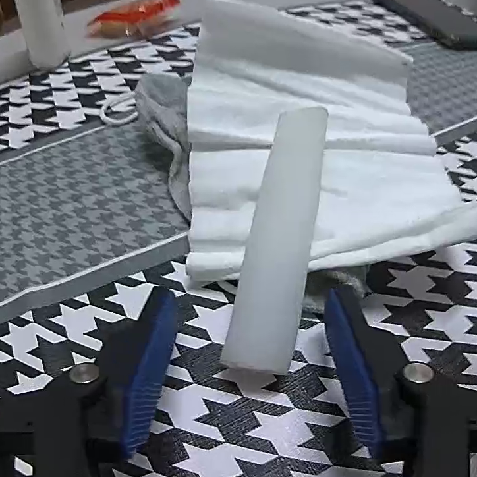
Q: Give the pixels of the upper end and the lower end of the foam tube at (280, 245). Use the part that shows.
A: (306, 104) and (252, 385)
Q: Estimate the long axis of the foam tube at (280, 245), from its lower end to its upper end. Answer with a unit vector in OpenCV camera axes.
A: x=0.22, y=-0.86, z=0.46
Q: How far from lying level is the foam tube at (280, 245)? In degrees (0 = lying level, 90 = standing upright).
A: 11 degrees.
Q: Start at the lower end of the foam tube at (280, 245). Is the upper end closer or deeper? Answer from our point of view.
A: Deeper.
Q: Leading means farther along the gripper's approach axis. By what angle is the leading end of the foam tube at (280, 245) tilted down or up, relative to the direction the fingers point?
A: Up by 39 degrees.
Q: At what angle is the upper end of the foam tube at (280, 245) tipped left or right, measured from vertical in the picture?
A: Right by 11 degrees.
